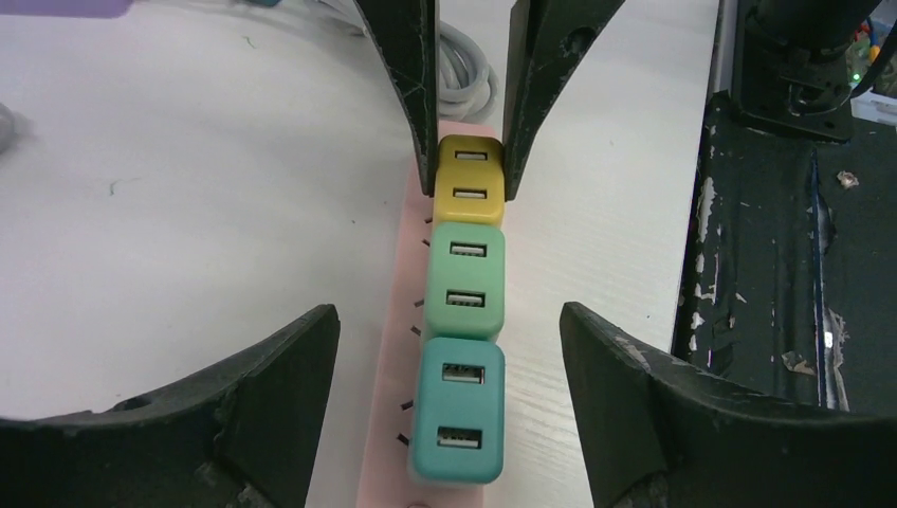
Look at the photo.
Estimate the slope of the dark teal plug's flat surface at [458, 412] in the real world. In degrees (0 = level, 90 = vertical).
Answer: 2°
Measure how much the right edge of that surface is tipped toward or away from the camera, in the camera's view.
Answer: away by 1°
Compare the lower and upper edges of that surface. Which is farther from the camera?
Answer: upper
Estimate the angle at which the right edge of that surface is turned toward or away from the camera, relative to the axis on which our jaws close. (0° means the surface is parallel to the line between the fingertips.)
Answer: away by 1°
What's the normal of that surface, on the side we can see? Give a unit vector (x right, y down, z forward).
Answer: x=-0.01, y=-0.48, z=-0.88
